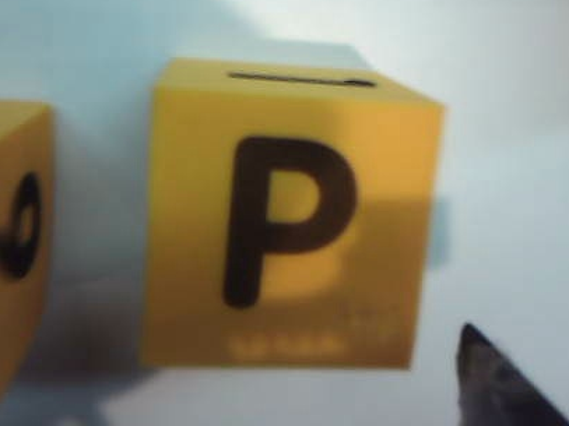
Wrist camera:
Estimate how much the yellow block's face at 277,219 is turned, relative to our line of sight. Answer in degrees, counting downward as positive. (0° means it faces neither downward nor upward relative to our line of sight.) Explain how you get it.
Normal (right, down, forward): (0.11, 0.33, -0.94)
Result: 20

